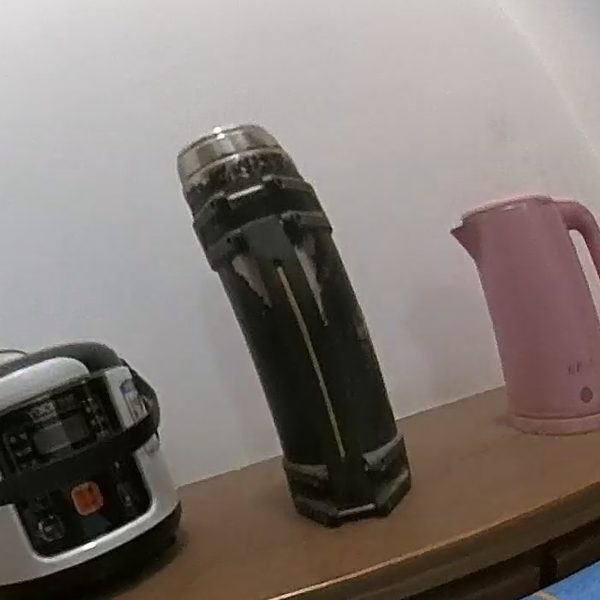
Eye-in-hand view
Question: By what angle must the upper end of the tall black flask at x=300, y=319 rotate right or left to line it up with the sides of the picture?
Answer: Turn it 18° right.

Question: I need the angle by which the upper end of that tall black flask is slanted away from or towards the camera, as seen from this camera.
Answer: 2° away.

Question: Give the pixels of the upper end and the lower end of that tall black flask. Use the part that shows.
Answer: x=220, y=127 and x=350, y=522

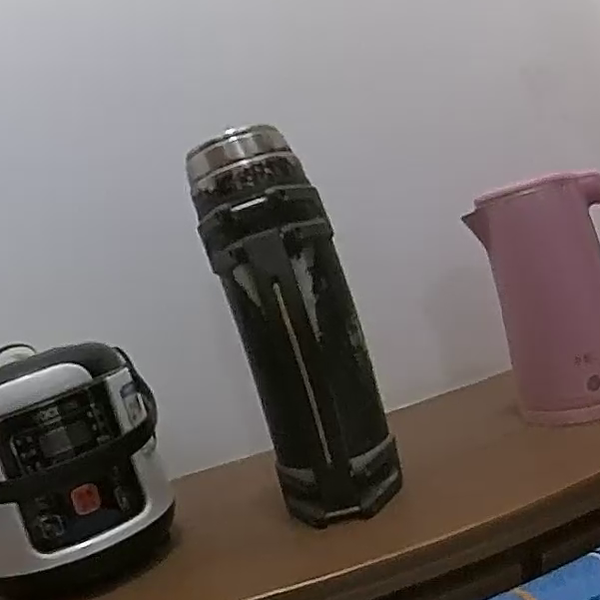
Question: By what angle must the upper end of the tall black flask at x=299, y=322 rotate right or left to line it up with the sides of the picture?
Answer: Turn it 17° right.

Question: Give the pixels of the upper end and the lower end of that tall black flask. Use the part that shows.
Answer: x=228, y=131 and x=349, y=520

